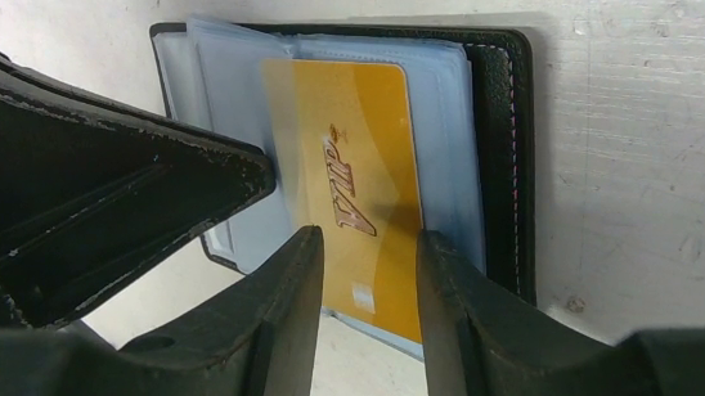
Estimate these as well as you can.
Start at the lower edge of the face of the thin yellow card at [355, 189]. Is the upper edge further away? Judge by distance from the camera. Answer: no
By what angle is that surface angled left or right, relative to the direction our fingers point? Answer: 41 degrees left
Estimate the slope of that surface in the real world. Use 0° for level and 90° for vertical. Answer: 1 degree
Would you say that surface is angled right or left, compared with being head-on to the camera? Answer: left
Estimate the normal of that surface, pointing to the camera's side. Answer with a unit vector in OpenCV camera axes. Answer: x=-0.66, y=0.38, z=-0.65
